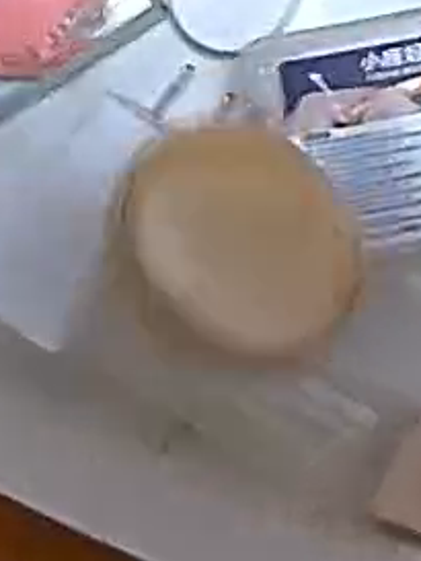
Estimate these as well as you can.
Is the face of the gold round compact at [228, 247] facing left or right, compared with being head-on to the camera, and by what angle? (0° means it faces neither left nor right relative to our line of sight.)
Left by 7°
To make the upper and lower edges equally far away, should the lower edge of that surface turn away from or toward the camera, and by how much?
Turn it toward the camera by 1°
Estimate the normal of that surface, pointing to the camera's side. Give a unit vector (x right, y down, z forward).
[-0.13, 0.04, -0.99]
